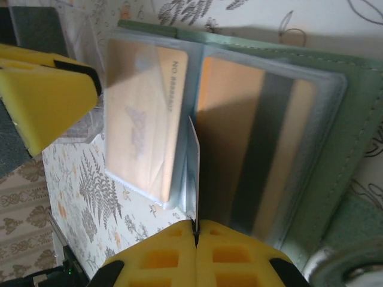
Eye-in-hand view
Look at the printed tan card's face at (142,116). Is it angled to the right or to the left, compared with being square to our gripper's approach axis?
Left.

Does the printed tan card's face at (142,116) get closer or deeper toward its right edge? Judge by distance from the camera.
Closer.

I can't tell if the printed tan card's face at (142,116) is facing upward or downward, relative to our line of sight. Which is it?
Down.

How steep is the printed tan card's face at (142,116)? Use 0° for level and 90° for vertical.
14 degrees.

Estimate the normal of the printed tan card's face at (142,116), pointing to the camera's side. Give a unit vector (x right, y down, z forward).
[-0.58, 0.23, -0.79]

